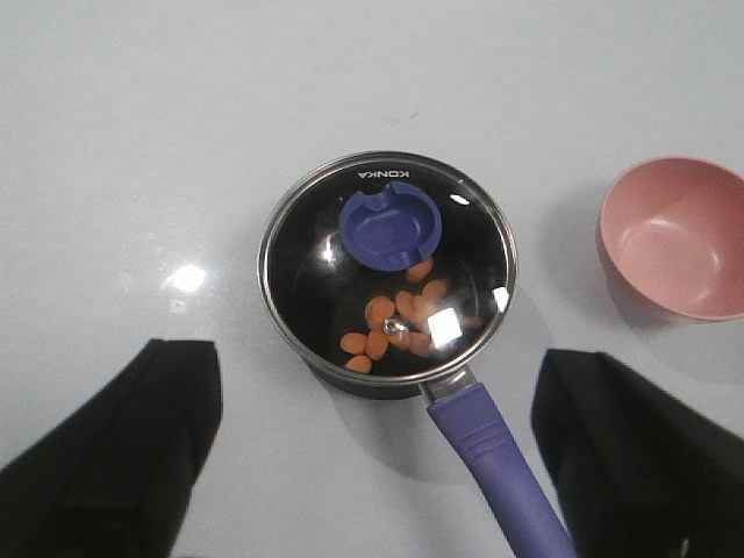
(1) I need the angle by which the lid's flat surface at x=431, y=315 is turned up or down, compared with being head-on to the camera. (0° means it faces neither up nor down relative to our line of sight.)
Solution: 18° up
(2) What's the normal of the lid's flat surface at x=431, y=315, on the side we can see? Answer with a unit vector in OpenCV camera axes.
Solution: [-0.03, -0.37, -0.93]
